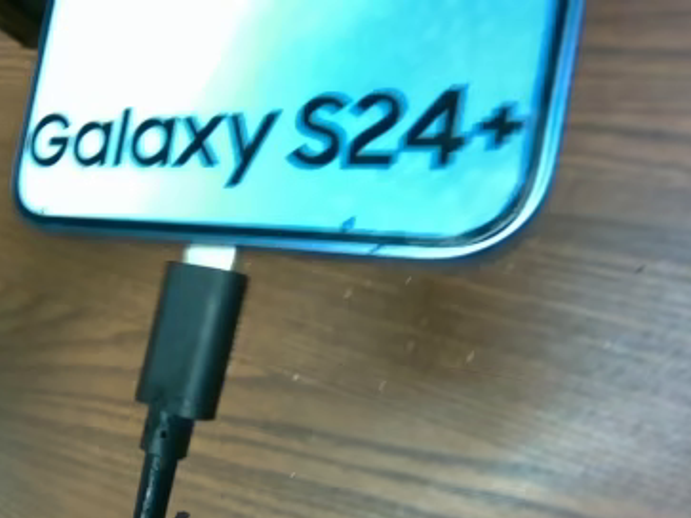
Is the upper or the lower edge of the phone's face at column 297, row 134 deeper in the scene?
upper
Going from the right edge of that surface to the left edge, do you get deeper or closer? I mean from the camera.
deeper
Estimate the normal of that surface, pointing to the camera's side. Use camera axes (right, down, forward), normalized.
(-0.24, -0.23, -0.94)
